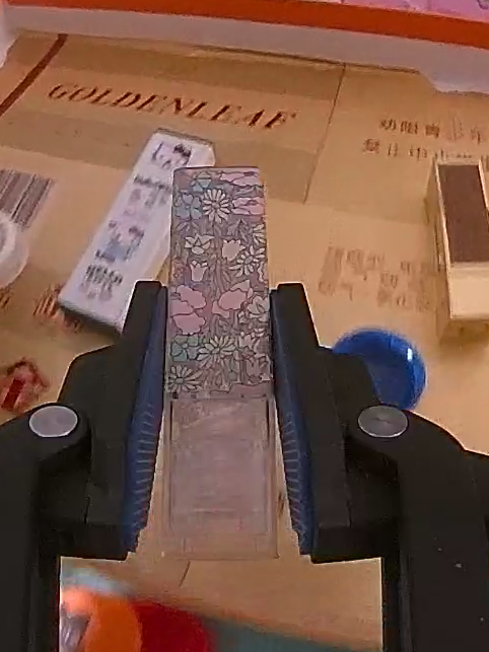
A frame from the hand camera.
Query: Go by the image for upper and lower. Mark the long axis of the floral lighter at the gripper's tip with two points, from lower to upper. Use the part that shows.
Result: (220, 557) and (218, 167)
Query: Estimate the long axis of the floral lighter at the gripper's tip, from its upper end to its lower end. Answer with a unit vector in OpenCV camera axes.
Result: [0.02, 0.95, -0.32]
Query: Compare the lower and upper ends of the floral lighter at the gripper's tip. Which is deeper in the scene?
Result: upper
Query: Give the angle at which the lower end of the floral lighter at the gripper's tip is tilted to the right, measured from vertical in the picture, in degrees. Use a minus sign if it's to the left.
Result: 0
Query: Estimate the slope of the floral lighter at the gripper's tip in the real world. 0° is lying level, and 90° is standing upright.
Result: 9°
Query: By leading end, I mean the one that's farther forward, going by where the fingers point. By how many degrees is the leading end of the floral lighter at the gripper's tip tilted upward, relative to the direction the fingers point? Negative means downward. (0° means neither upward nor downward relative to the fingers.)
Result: 39
